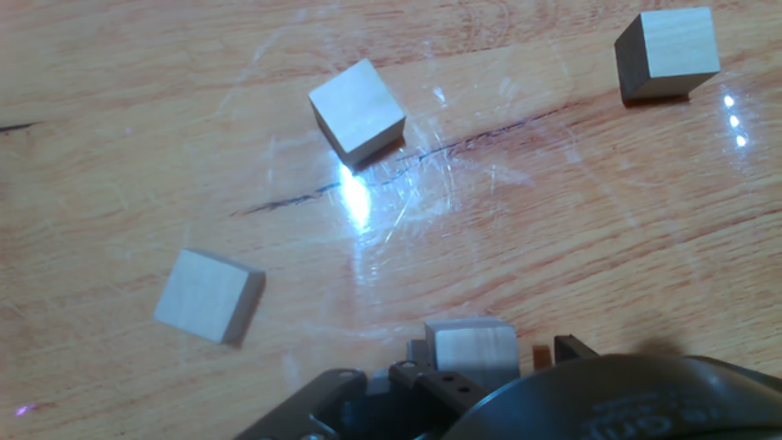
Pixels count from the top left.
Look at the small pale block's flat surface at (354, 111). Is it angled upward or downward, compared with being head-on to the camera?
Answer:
Up
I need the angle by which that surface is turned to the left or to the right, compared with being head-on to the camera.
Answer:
4 degrees left
